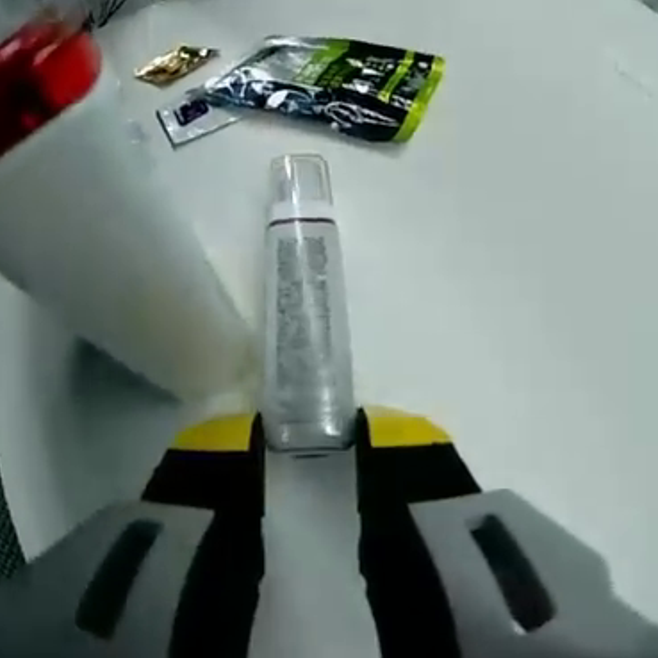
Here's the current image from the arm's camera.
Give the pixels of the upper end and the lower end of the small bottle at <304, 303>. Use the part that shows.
<297, 155> and <312, 449>
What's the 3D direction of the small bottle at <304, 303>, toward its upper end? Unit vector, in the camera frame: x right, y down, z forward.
x=-0.08, y=-0.91, z=0.41
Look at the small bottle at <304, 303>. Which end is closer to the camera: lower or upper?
the lower end
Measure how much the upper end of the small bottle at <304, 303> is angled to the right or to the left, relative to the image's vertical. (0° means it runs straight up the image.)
3 degrees to the left
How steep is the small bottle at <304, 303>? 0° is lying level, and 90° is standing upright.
2 degrees
